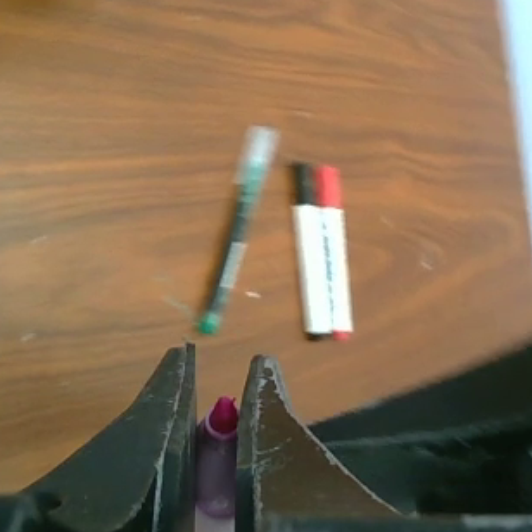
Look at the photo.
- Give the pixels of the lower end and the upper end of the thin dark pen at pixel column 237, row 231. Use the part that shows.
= column 208, row 335 and column 266, row 126
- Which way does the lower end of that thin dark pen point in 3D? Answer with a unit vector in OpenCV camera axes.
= (-0.22, 0.89, -0.39)
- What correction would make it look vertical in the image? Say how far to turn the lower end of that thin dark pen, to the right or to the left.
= Turn it 15° to the right.
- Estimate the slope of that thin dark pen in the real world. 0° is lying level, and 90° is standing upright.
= 1°.
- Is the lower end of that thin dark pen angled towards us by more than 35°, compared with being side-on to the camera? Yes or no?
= No.
